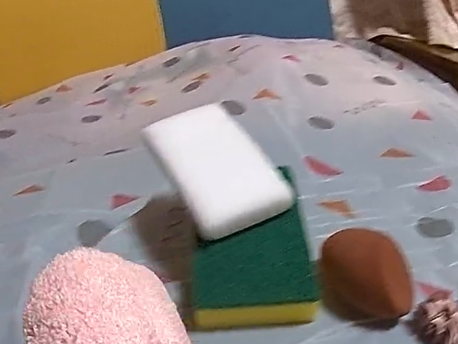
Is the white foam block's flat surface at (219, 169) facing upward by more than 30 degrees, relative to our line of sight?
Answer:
Yes
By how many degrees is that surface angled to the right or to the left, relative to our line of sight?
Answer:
To the left by 3 degrees
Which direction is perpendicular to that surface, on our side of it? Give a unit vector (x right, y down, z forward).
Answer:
x=-0.03, y=-0.65, z=-0.76
